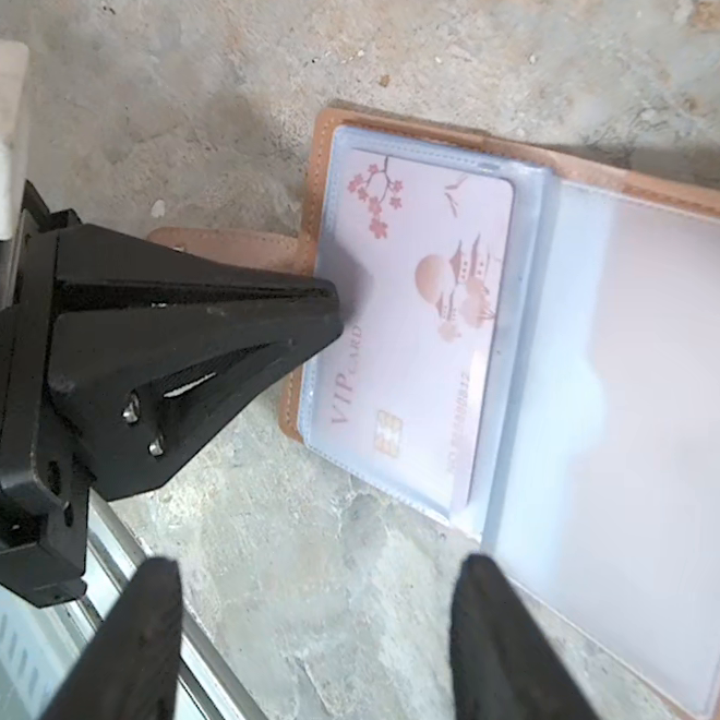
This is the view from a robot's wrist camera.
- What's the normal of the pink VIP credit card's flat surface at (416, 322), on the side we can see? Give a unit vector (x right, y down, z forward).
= [-0.62, 0.19, -0.77]
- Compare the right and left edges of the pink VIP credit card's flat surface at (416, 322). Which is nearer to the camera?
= right
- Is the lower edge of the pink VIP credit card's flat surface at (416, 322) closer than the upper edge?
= nope
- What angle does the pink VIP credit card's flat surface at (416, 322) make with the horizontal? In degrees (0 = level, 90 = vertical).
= 1 degree
